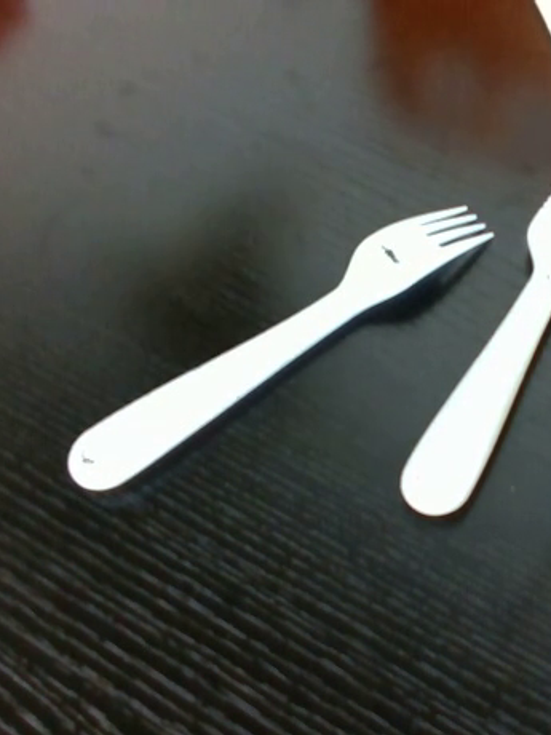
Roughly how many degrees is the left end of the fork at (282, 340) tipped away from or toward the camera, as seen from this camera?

Toward by 7 degrees

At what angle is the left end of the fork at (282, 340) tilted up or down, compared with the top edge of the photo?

Down by 34 degrees

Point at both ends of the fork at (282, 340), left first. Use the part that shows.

(74, 481) and (476, 208)

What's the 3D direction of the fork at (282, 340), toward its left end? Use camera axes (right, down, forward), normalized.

[-0.81, 0.57, -0.09]

